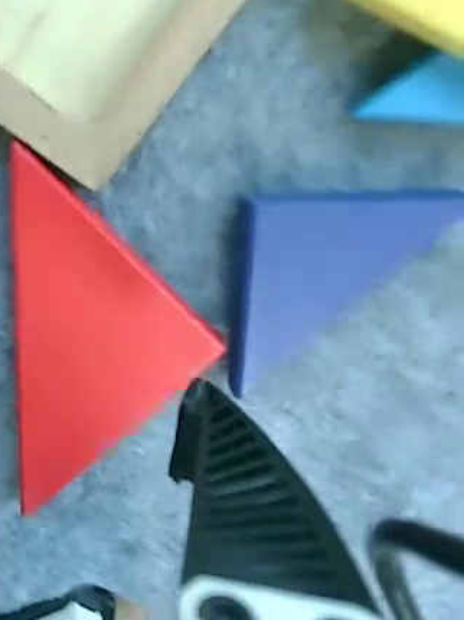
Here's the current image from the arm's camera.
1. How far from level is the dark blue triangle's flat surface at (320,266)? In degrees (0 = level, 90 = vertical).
2 deg.
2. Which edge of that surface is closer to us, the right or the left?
Left.
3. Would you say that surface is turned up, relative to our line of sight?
No.
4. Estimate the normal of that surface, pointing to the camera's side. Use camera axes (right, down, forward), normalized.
[0.24, 0.41, -0.88]
